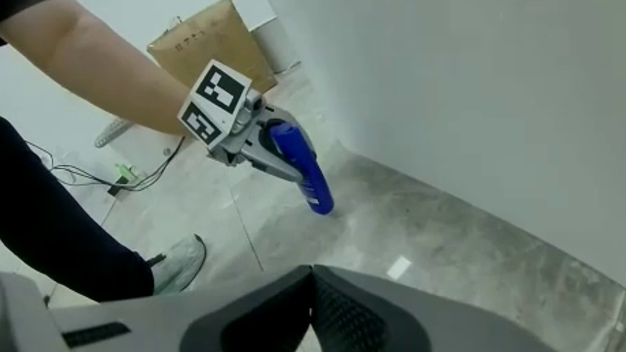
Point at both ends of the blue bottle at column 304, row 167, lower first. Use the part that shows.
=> column 329, row 212 and column 279, row 121
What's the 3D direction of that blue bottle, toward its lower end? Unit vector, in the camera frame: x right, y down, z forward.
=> x=0.39, y=0.72, z=0.58
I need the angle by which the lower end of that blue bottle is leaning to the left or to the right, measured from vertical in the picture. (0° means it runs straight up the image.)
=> 29° to the right.
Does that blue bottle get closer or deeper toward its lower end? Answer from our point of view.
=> Deeper.
